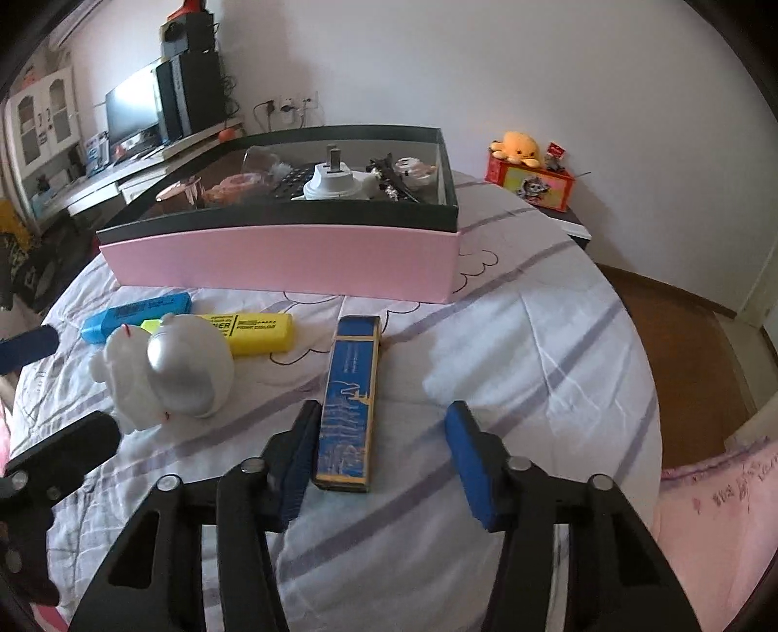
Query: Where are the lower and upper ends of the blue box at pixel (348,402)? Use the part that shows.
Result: (341,491) and (358,313)
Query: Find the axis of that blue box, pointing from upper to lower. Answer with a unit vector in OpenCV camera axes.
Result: x=-0.01, y=0.71, z=-0.71
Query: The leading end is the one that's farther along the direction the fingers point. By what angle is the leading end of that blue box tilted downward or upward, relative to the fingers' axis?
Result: Up by 34 deg
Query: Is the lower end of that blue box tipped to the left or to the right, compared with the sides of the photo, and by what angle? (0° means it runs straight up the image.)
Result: Left by 5 deg
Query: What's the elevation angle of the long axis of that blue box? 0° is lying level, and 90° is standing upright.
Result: 0 deg
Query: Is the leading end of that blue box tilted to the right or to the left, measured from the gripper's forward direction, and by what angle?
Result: Right by 2 deg
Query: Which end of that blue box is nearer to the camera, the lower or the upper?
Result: Lower
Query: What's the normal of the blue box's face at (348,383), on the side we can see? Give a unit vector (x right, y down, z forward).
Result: x=-0.01, y=-0.72, z=-0.70
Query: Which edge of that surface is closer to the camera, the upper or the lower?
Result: Lower
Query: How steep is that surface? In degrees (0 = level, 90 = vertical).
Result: 1 deg
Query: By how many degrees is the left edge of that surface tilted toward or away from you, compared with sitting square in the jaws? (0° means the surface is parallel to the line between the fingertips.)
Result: Away by 2 deg
